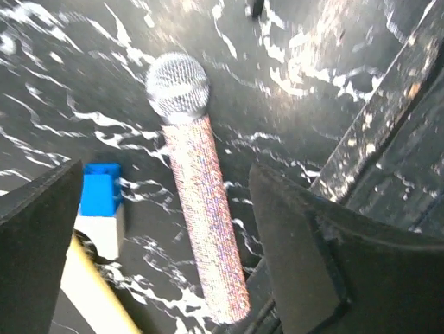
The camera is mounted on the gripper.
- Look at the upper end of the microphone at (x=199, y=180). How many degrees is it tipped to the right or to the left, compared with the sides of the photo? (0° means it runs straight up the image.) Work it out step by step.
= Ends: upper (x=171, y=52); lower (x=231, y=323)
Result: Left by 13 deg
